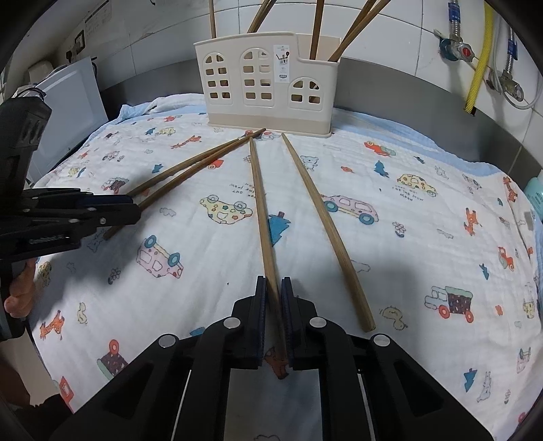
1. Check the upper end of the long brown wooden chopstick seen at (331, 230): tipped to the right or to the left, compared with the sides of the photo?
Left
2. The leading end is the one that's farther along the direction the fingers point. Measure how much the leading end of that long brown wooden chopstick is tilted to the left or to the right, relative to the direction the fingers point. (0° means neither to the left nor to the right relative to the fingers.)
Left by 13 deg
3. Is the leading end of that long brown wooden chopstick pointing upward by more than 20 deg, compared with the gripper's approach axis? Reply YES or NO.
YES
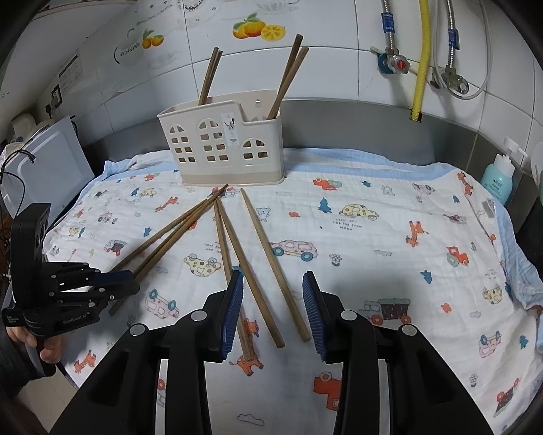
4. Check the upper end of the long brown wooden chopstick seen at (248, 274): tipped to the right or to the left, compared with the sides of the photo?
Left
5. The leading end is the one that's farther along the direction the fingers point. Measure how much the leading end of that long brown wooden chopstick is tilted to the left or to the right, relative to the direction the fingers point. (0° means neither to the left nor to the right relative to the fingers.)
Left by 26 deg
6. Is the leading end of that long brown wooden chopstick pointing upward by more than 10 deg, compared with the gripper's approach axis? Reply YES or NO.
YES
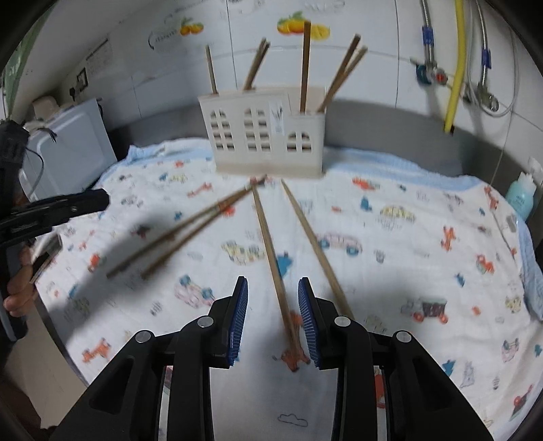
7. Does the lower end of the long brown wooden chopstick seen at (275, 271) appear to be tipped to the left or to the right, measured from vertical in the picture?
Right
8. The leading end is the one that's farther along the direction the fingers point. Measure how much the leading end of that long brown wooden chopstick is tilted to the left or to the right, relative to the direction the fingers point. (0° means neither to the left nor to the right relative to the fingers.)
Left by 13 deg
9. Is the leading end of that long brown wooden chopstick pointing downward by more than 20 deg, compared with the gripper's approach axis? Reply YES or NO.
NO
